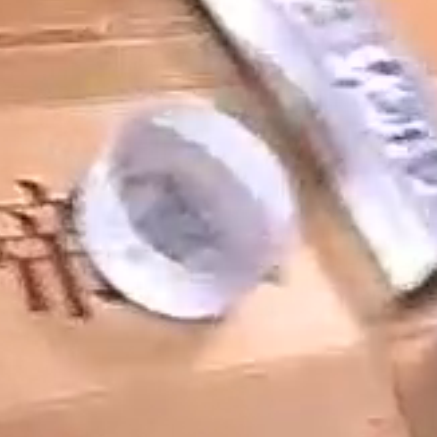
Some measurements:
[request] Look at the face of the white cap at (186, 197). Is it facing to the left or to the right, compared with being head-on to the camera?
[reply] right
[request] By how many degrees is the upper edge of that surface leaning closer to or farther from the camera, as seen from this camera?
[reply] farther by 29 degrees
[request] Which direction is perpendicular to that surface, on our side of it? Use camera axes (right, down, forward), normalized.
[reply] (0.46, -0.43, -0.78)
